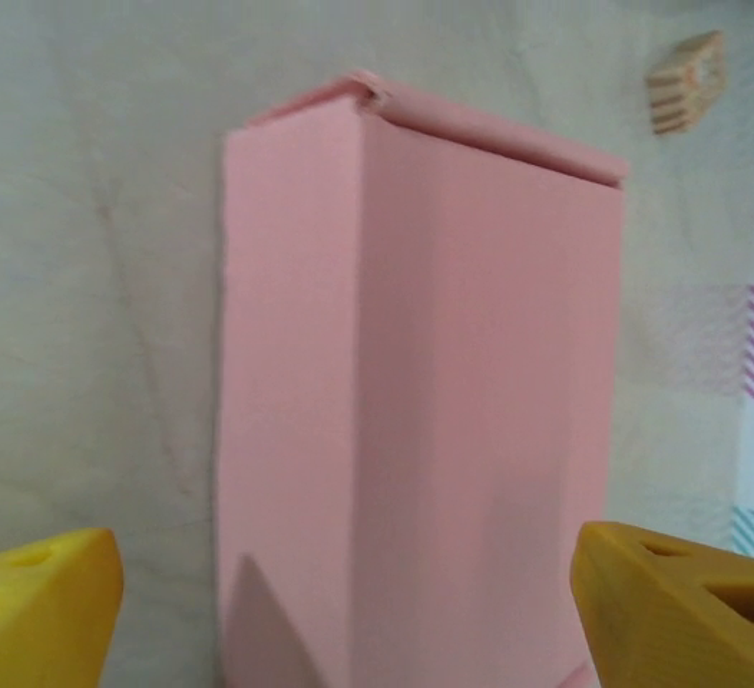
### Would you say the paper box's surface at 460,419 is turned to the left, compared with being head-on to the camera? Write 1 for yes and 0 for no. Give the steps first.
Normal (right, down, forward): (0.69, 0.08, -0.72)
Result: 0

